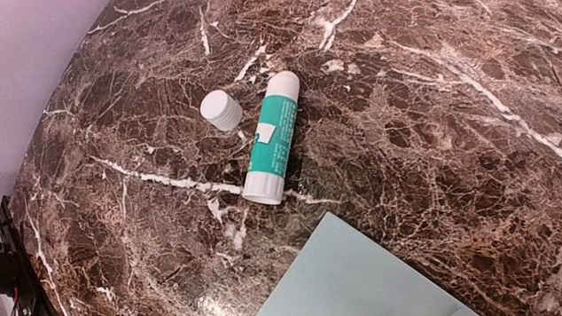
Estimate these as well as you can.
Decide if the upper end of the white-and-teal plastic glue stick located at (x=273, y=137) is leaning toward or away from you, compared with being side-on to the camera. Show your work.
Ends: upper (x=285, y=70); lower (x=262, y=203)
Axis, lower to upper (right, down, forward): (0.16, -0.94, 0.31)
Result: Away
